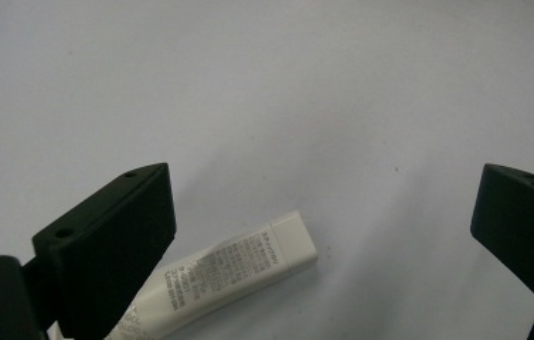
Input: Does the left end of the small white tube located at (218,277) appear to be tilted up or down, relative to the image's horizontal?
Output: down
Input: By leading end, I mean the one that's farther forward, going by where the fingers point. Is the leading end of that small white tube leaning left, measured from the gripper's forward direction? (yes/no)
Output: no
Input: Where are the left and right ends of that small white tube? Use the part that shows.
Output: (104,330) and (308,235)
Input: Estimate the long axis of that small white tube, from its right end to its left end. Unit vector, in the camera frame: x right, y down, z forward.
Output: (-0.92, 0.39, -0.09)
